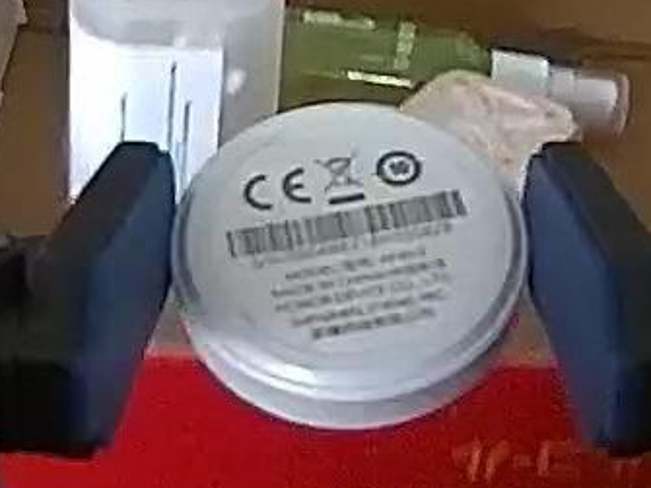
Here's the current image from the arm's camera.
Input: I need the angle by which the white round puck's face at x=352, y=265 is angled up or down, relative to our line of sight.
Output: 32° up.
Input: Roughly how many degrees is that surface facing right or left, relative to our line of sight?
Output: 1° left.
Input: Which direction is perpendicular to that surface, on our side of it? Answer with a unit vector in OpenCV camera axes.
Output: (-0.03, -0.55, -0.84)
